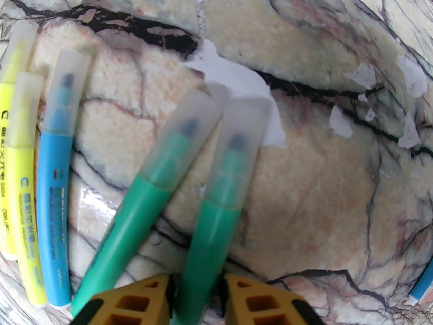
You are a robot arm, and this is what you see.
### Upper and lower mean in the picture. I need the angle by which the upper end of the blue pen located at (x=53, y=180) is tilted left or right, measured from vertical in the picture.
3 deg right

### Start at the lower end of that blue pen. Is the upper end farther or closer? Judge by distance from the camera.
Closer

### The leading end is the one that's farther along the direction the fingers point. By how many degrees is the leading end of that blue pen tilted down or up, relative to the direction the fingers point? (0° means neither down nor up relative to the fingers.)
65 deg up

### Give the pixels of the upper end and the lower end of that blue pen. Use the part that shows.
(x=76, y=50) and (x=63, y=308)

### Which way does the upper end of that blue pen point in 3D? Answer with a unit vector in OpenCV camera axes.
x=0.18, y=-0.98, z=-0.07

